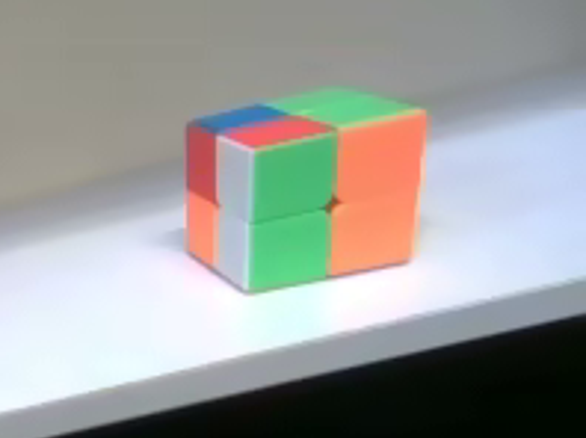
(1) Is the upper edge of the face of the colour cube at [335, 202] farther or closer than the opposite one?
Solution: Closer
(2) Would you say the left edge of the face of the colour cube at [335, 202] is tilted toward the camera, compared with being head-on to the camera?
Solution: Yes
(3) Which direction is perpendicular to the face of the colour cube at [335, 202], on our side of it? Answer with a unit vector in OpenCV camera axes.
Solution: (0.40, 0.35, -0.85)
